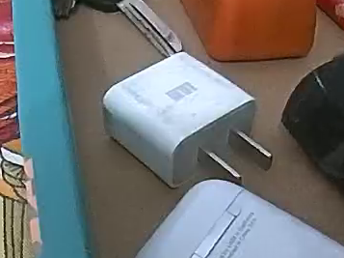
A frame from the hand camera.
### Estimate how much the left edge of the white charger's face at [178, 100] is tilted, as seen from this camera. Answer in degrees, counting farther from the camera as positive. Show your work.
Normal (right, down, forward): [0.04, -0.69, -0.72]
Result: -4

